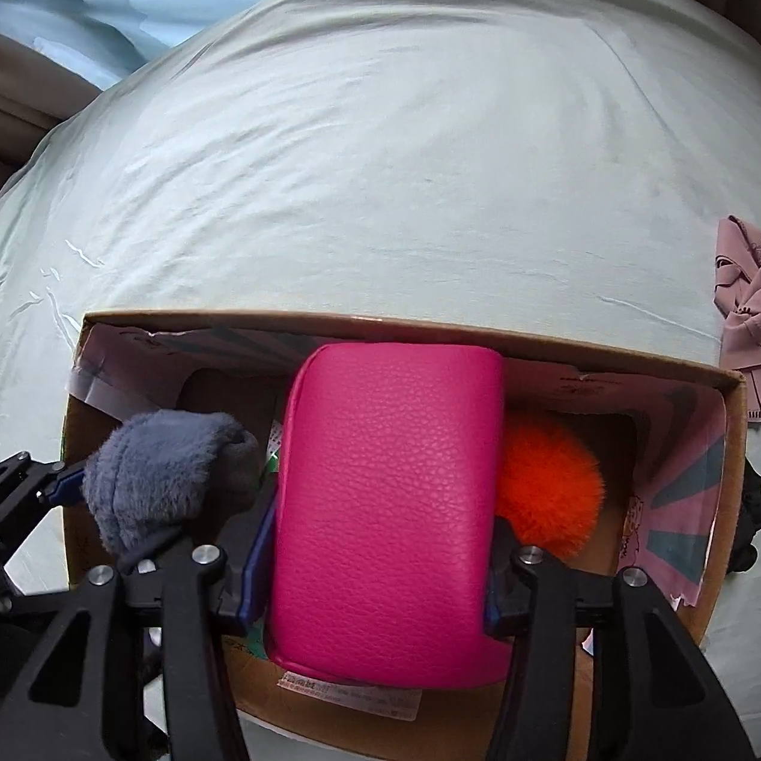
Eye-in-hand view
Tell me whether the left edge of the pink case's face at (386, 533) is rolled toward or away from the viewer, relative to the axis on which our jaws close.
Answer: Away.
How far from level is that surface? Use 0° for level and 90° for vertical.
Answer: 16°.
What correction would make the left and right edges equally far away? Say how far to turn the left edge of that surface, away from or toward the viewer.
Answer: Turn it 6° toward the viewer.
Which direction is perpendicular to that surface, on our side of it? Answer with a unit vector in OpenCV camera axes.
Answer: x=-0.12, y=-0.39, z=-0.91
